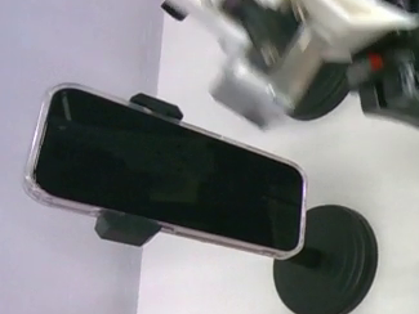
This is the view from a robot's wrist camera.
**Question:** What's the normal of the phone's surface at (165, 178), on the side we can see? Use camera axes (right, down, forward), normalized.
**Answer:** x=0.37, y=-0.39, z=-0.84

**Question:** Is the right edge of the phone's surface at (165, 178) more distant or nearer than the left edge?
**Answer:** More distant.

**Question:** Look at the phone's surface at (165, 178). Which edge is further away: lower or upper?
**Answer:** The upper edge.

